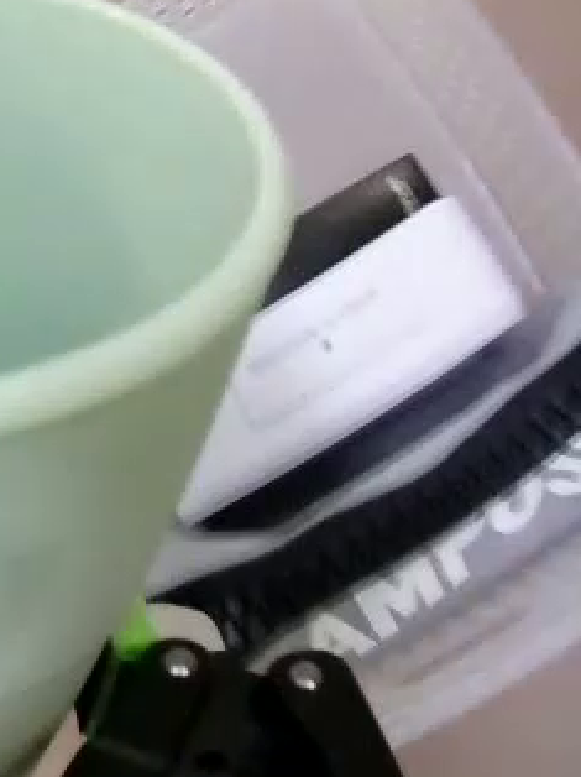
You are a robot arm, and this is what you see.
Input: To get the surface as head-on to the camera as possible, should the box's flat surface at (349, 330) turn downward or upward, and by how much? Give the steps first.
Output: Normal (right, down, forward): x=-0.05, y=-0.10, z=-0.99
Result: Turn it 9 degrees down
